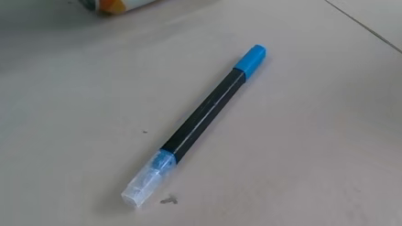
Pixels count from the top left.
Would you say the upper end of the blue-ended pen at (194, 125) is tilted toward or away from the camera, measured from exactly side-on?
away

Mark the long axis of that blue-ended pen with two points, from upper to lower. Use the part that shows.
(263, 46) and (128, 203)

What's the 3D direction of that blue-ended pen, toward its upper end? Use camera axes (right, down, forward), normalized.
x=0.54, y=-0.61, z=0.58

